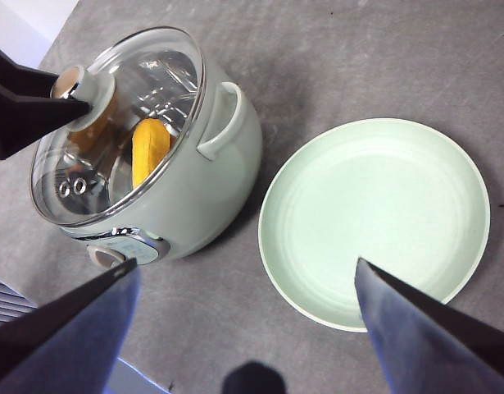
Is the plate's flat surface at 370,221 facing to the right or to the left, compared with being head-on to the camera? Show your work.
Normal (right, down, forward): [-0.50, -0.38, -0.78]
Result: Left
